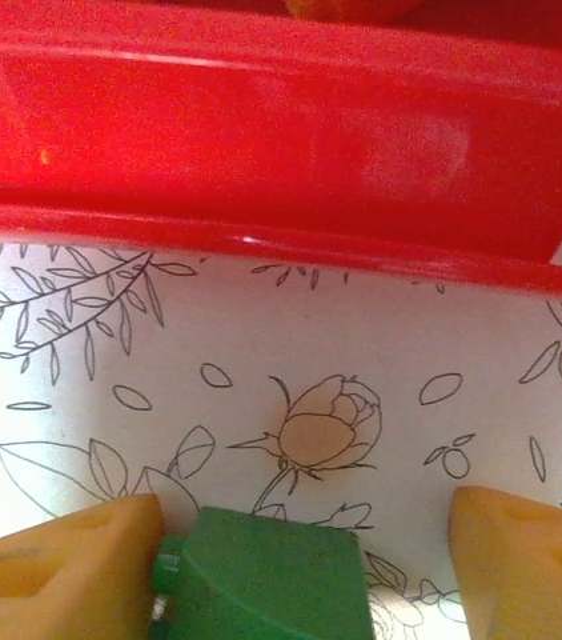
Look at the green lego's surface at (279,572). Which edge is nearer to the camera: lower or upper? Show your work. Normal (right, down, forward): x=0.14, y=-0.99, z=-0.08
Result: Lower.
